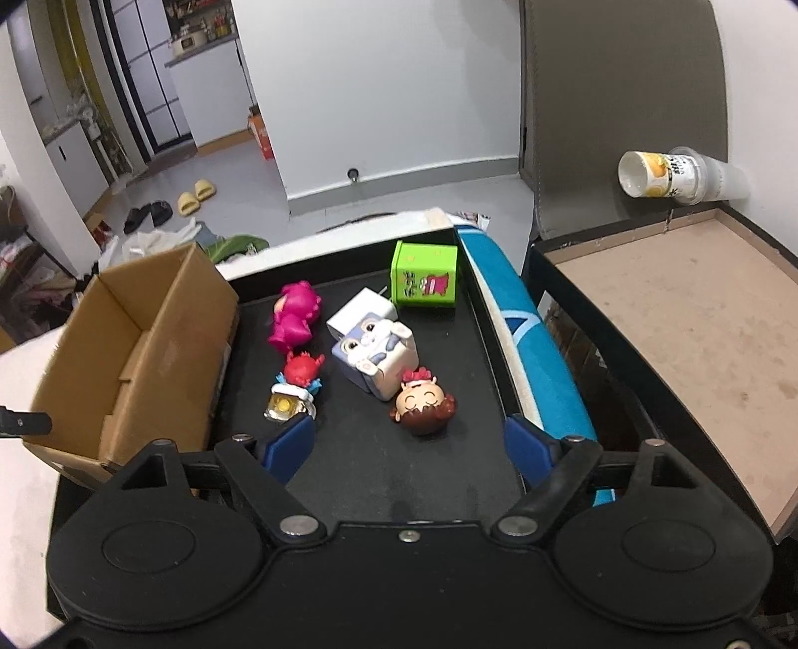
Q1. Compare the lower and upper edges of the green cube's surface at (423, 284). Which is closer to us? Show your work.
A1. Normal (right, down, forward): [-0.17, 0.38, -0.91]
Result: Upper

